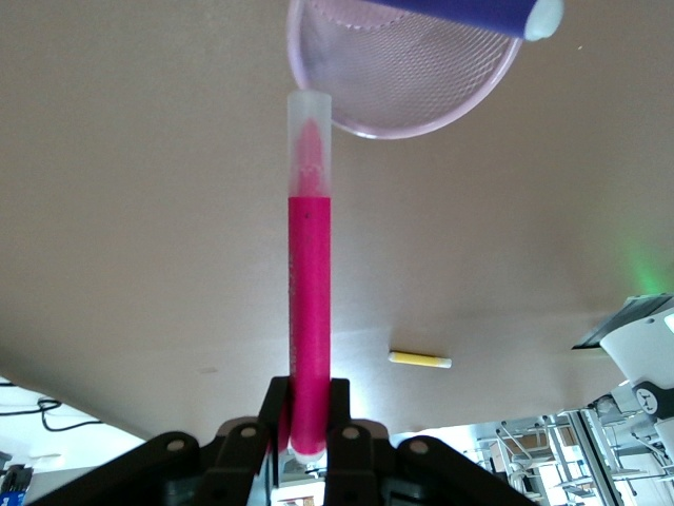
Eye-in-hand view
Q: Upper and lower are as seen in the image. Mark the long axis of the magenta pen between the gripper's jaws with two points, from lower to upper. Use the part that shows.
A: <309, 463> and <310, 91>
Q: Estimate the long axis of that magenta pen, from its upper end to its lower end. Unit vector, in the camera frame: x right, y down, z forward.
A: (-0.01, 1.00, 0.05)
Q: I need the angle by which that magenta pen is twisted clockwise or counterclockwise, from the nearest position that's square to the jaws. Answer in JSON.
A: {"direction": "CW", "degrees": 1}
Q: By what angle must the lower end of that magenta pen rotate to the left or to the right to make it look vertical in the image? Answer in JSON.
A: {"turn": "none", "degrees": 0}
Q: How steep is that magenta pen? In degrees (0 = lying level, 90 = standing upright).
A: 52°.
